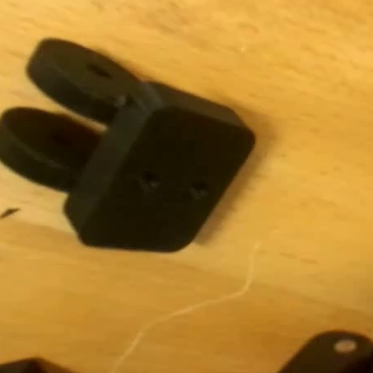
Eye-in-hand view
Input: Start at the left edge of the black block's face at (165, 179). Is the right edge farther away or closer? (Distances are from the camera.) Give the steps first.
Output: Normal (right, down, forward): (0.38, 0.58, -0.72)
Result: farther away
